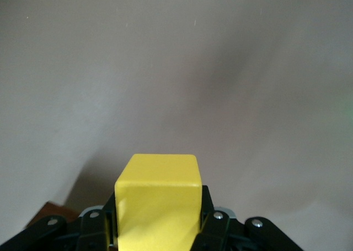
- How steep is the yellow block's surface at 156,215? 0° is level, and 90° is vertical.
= 8 degrees
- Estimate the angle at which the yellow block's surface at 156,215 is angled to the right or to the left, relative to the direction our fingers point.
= 2 degrees left
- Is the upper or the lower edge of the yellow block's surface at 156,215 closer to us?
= Upper
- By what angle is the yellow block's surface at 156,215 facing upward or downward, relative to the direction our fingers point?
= 3 degrees down
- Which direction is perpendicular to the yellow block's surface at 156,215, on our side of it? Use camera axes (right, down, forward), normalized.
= [-0.03, 0.19, -0.98]
